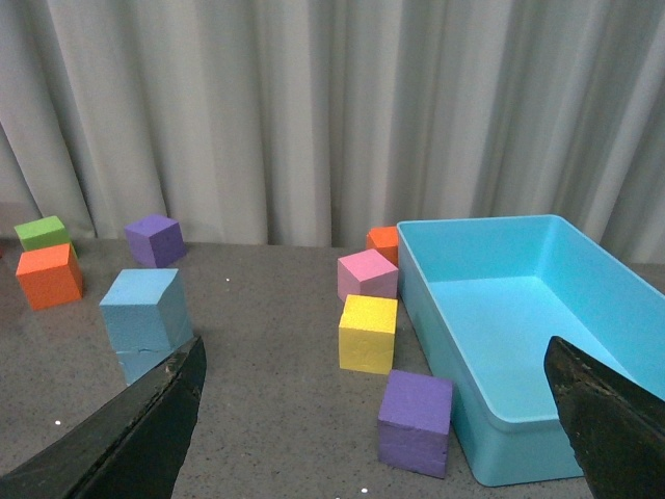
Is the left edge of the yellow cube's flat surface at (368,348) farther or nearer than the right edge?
farther
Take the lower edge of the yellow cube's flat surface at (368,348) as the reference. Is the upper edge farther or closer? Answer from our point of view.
closer
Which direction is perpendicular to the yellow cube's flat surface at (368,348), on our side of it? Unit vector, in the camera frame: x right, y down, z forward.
(-0.22, 0.51, -0.83)
